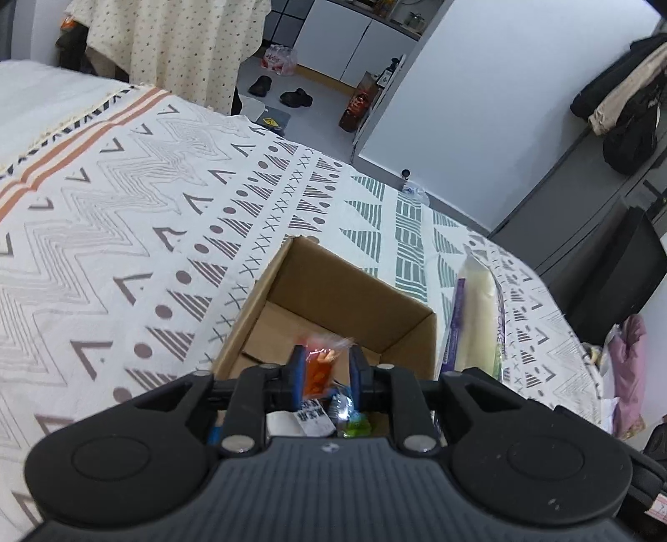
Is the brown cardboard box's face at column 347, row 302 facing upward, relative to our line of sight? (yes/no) no
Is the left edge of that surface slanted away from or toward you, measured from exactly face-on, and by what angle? away by 15°
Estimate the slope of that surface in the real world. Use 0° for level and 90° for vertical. 86°
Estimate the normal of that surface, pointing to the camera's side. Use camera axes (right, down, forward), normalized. (-0.22, 0.60, -0.77)
